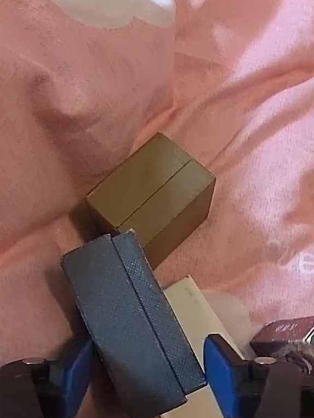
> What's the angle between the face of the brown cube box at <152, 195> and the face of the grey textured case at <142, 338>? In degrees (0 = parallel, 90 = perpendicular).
5 degrees
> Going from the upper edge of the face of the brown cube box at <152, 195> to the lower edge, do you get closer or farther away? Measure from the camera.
closer
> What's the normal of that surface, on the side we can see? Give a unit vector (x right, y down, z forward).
x=-0.01, y=-0.38, z=-0.92
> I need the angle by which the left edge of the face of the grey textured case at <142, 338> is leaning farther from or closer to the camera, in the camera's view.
8 degrees farther from the camera
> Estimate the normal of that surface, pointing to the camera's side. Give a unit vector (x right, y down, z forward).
x=-0.10, y=-0.40, z=-0.91
